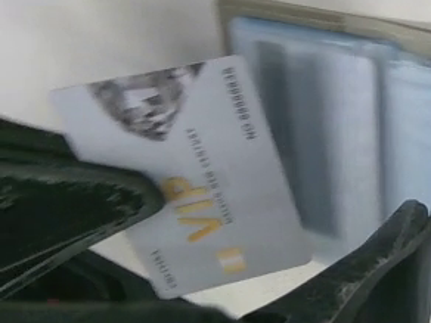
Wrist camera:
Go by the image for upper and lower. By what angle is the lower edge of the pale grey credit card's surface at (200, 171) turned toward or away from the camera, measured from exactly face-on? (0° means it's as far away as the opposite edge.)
away from the camera by 33°
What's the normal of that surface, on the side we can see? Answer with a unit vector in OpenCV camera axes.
(-0.08, 0.53, -0.84)
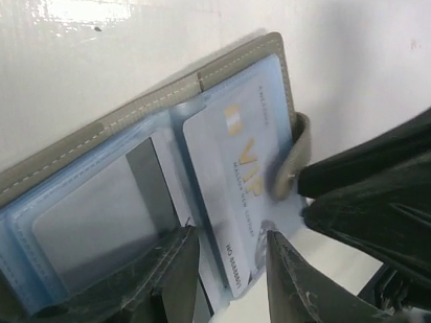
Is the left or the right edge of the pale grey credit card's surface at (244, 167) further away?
the right edge
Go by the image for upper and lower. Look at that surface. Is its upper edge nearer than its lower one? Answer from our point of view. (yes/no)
yes
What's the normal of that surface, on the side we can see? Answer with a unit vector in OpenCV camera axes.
(0.75, 0.08, -0.65)
